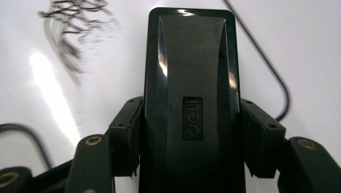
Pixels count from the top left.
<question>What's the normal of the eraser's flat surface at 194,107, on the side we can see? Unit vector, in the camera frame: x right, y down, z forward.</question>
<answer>(0.01, -0.20, -0.98)</answer>
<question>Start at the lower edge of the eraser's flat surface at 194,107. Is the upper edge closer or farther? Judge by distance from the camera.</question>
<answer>farther</answer>
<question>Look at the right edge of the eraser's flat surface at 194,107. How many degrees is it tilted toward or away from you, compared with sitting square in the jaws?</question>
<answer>0 deg</answer>
